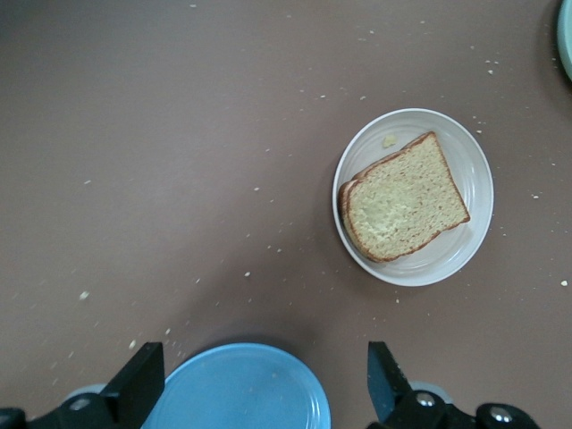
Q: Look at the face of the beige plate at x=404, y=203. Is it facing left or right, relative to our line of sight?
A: right
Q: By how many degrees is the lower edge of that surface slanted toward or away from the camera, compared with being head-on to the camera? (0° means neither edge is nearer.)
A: 0°
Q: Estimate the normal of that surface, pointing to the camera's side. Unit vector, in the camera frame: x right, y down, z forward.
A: (0.18, 0.02, -0.98)
